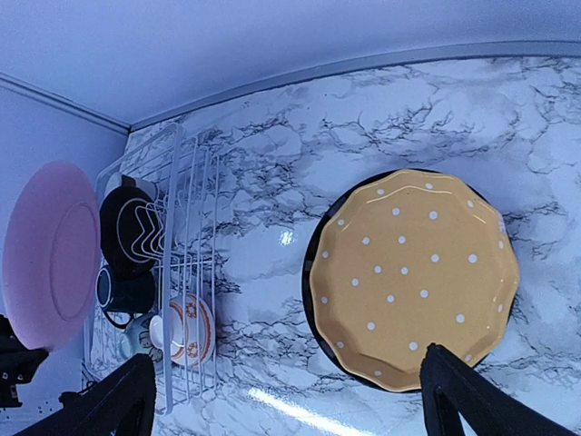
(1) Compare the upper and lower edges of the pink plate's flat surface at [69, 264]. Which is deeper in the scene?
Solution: The lower edge
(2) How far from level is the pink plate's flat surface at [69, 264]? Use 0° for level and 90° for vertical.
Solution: 48°
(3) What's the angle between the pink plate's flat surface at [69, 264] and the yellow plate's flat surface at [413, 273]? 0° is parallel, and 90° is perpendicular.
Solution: 43°
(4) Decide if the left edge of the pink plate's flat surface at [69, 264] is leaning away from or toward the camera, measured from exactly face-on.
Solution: Toward the camera
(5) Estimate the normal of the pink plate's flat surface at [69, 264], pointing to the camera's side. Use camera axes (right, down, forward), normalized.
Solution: x=0.99, y=0.12, z=0.11
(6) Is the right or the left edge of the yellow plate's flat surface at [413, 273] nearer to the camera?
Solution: The right edge
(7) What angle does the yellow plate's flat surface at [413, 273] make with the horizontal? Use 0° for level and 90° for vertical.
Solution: 5°
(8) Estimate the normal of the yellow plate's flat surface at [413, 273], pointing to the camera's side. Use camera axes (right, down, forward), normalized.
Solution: x=-0.63, y=-0.20, z=-0.75
